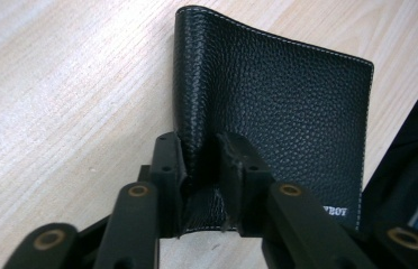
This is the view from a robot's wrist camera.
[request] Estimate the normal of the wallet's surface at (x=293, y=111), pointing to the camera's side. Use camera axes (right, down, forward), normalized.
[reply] x=0.36, y=-0.02, z=-0.93
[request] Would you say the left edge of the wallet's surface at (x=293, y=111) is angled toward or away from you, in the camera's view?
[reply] toward
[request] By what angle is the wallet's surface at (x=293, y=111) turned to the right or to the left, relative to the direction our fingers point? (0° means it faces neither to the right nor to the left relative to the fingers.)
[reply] 15° right
